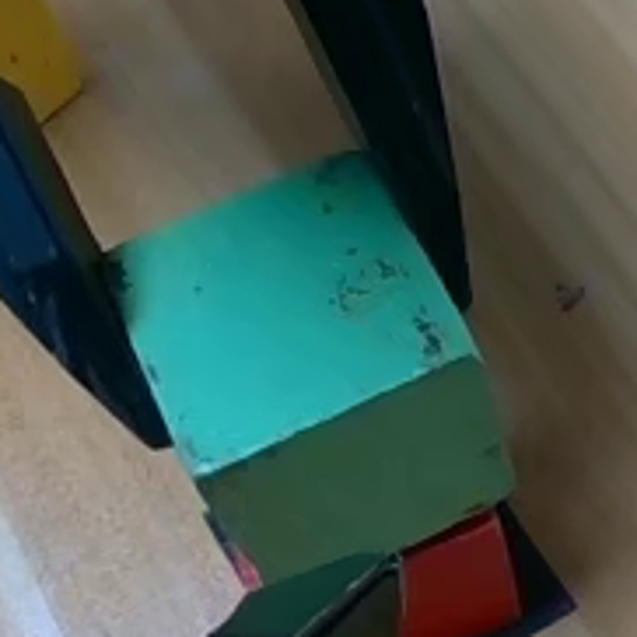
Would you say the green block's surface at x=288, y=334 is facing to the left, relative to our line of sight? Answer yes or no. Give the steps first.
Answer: Normal (right, down, forward): [-0.20, -0.59, -0.78]
Result: Yes
